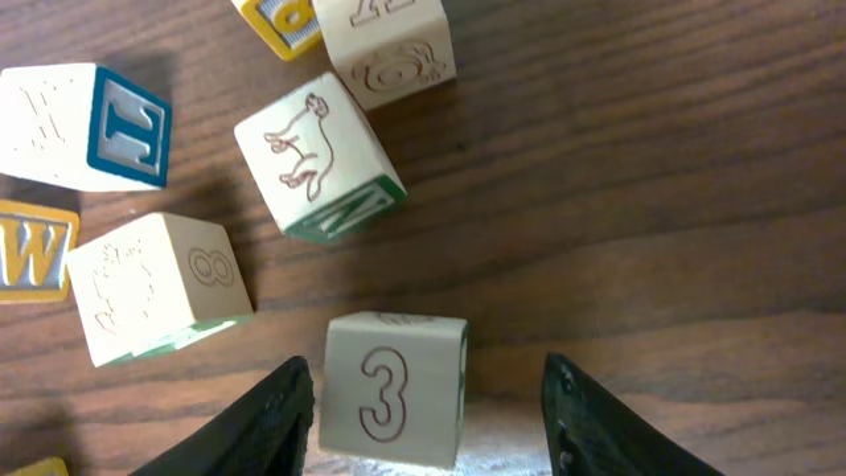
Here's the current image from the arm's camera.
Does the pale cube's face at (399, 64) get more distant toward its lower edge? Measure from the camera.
yes
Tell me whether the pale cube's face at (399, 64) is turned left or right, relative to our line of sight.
right
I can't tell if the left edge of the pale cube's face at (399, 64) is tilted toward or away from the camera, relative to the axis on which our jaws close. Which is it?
toward
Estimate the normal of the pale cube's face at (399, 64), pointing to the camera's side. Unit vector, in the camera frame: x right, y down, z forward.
[0.32, 0.93, -0.18]
